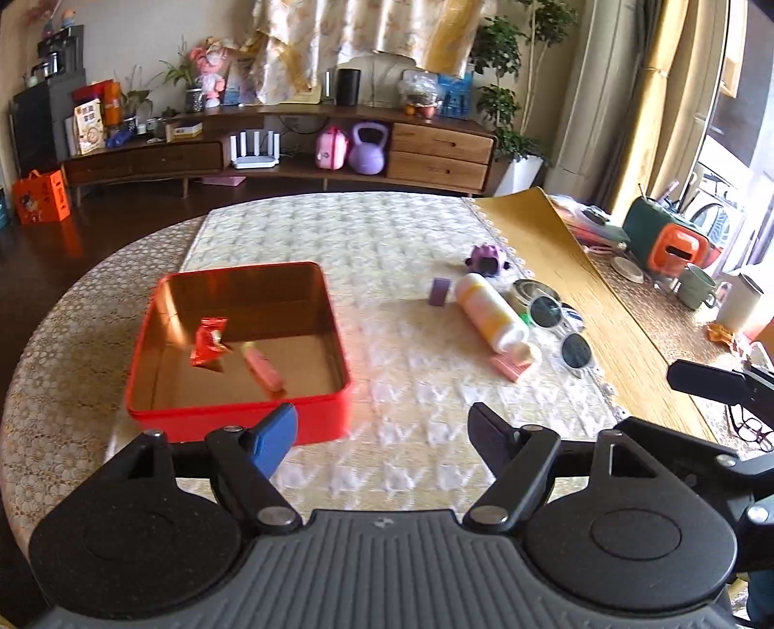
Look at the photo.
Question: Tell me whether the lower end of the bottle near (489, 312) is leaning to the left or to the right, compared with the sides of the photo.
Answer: To the right

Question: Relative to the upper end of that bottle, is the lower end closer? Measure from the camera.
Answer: Yes

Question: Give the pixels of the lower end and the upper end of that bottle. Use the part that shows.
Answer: (516, 347) and (461, 277)

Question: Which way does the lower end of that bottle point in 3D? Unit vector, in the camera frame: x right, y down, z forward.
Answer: [0.33, 0.64, -0.70]

